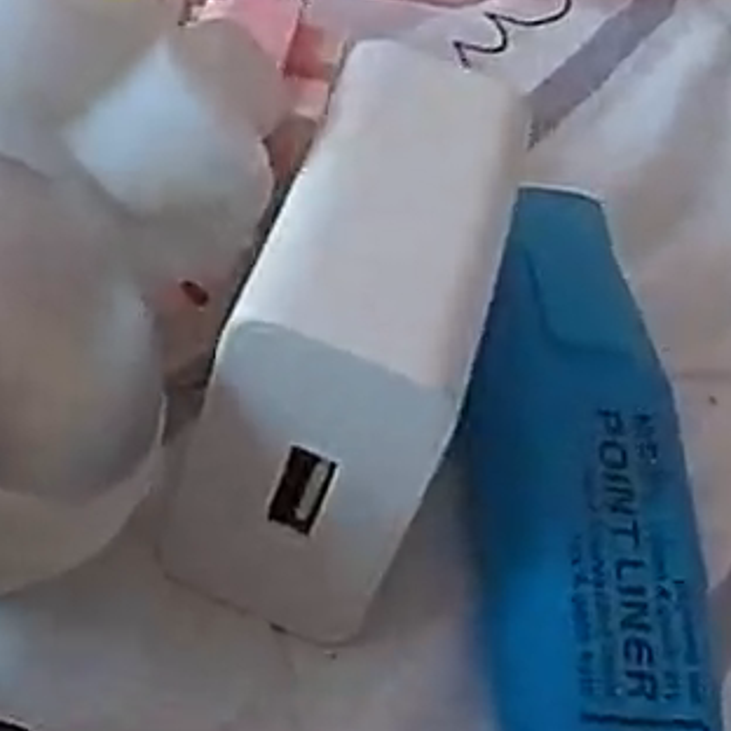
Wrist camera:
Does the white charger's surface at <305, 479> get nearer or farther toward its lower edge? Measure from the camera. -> Farther.
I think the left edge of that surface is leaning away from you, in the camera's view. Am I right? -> Yes.
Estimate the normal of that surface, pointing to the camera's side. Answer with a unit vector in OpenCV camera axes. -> [-0.18, 0.59, -0.79]
